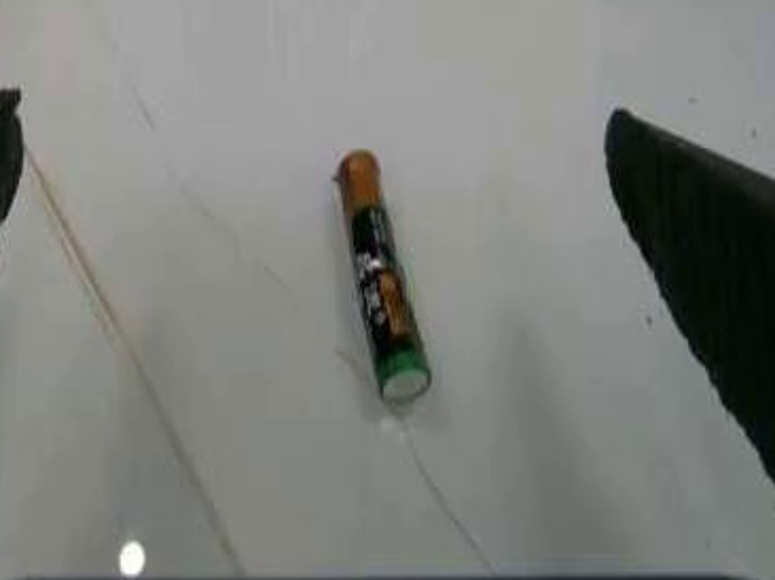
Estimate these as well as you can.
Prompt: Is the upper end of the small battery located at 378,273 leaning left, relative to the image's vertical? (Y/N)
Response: Y

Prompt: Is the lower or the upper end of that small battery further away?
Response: the upper end

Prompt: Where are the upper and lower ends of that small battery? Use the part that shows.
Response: 350,152 and 408,401

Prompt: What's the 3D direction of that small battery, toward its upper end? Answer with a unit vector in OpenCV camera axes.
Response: (-0.24, -0.80, 0.55)

